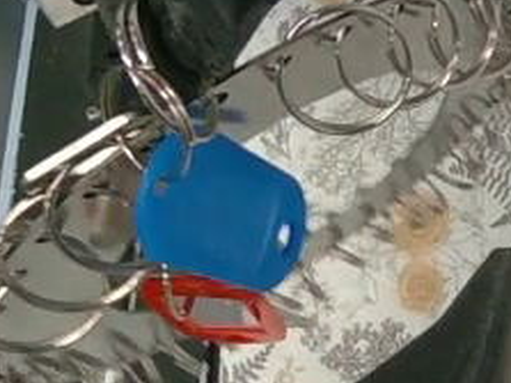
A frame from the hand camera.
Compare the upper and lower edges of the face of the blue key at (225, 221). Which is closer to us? the upper edge
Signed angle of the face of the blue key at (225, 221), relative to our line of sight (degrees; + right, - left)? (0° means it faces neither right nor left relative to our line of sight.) 26
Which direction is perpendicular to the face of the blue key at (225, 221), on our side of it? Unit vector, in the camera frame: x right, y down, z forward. [0.45, 0.18, -0.87]
